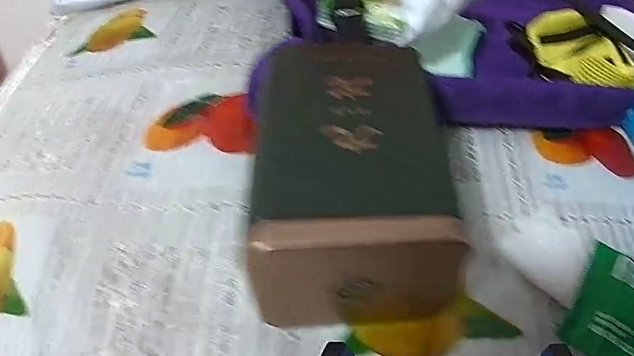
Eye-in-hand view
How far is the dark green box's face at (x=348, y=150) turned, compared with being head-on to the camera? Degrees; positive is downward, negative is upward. -45
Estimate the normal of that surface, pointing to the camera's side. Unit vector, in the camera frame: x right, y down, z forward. (-0.03, -0.66, -0.75)
